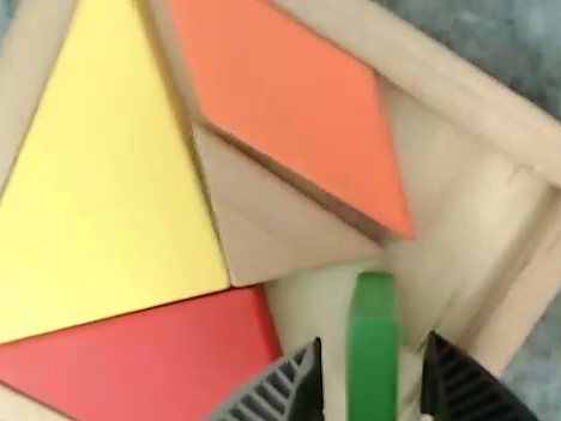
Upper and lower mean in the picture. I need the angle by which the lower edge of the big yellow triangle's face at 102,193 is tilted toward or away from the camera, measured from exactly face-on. away by 6 degrees
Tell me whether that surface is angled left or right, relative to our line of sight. left
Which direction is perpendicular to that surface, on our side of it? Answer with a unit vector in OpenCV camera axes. [-0.19, 0.11, -0.98]
